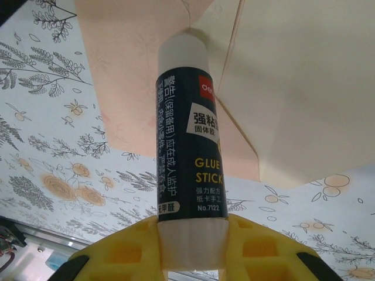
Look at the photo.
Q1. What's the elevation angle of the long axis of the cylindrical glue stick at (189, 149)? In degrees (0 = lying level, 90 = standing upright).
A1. 51 degrees

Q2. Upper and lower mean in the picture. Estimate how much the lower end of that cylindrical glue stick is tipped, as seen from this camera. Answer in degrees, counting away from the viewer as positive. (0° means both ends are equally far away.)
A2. -20

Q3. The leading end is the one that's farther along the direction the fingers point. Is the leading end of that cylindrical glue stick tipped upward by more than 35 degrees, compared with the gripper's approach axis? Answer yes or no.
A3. Yes

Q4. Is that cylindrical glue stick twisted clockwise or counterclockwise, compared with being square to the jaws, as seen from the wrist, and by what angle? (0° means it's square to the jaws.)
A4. CCW by 6 degrees

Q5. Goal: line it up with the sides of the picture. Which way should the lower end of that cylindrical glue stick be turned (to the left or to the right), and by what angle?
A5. Turn it left by 5 degrees

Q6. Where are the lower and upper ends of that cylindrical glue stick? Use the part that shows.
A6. (200, 270) and (178, 33)

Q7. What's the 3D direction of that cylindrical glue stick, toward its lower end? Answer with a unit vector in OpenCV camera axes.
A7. x=0.09, y=0.95, z=-0.31

